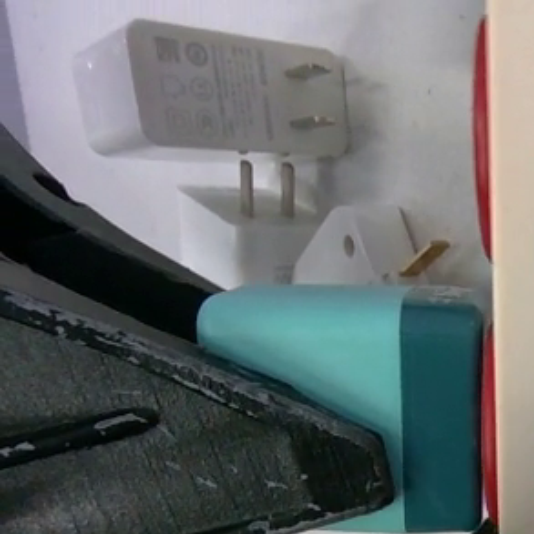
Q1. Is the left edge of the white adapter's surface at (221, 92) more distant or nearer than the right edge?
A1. Nearer.

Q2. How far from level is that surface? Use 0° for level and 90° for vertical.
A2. 84 deg.

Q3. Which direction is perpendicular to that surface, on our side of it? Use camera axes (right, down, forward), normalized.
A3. x=0.27, y=0.06, z=-0.96

